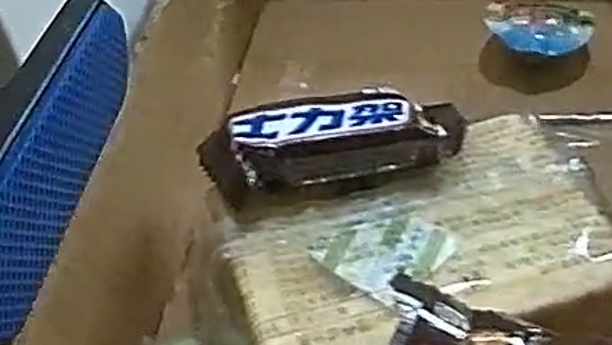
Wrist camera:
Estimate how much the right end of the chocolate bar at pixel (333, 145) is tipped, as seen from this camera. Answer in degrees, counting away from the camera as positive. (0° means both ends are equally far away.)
7
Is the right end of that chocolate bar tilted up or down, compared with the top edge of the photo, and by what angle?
up by 8°
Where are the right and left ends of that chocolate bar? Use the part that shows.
(466, 124) and (200, 160)
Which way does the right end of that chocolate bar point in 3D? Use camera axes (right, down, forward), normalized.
(0.99, -0.14, 0.09)
